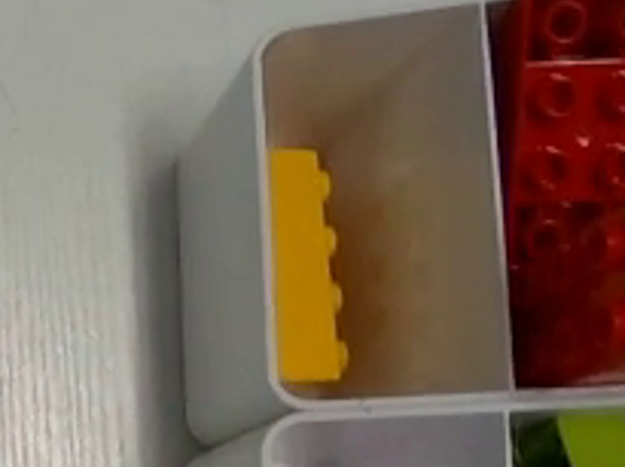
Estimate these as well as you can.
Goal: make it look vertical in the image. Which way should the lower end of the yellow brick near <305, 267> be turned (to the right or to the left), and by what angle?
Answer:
turn it left by 4°
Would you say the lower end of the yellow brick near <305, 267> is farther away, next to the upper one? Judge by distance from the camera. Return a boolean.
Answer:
false
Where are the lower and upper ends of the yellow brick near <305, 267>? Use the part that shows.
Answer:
<313, 384> and <296, 148>
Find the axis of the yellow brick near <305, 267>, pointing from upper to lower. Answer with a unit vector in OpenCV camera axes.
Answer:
x=0.09, y=0.95, z=-0.29
